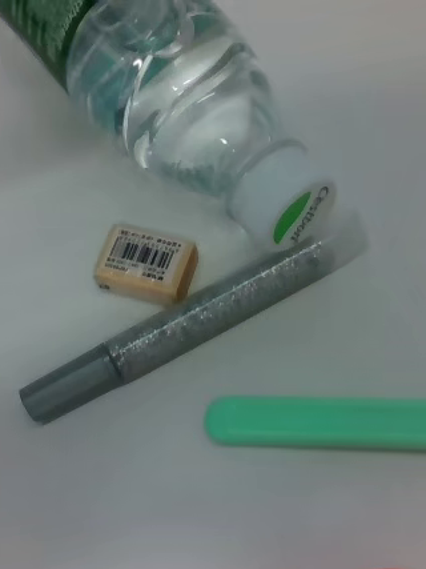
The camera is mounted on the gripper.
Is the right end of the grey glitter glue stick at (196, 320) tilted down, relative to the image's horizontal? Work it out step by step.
Ends: right (363, 232); left (25, 409)
Result: no
